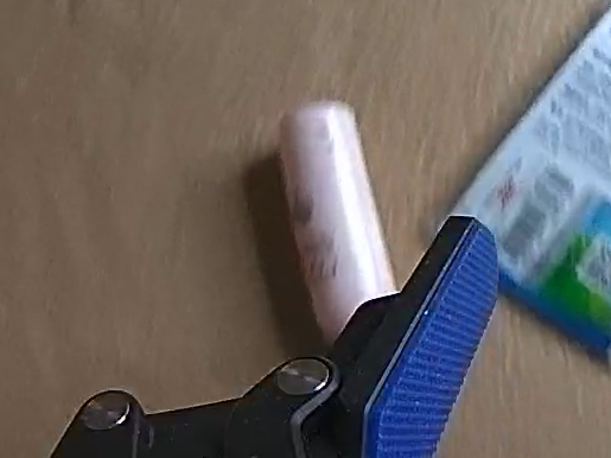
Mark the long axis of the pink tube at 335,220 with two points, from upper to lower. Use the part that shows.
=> 318,102 and 359,338
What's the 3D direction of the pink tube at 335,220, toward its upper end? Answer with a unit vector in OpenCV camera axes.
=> [-0.14, -0.97, 0.17]
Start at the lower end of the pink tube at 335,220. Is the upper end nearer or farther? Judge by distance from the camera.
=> farther
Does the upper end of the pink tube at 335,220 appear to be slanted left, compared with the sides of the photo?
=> yes
